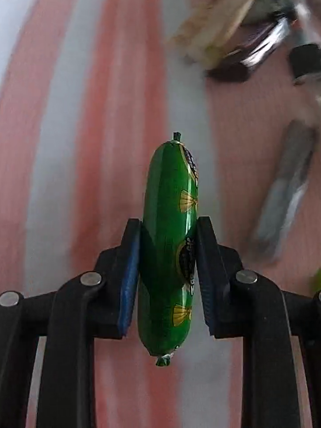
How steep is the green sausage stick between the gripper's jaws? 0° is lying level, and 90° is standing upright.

1°

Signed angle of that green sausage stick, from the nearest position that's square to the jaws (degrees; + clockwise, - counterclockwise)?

3

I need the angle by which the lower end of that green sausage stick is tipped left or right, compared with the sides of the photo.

3° left

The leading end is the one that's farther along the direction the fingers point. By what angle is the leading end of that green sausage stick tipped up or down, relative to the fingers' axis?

49° up

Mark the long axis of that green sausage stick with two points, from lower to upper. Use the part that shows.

(161,365) and (171,132)

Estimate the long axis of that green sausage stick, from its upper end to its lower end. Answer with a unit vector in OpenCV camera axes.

x=-0.05, y=0.97, z=-0.24

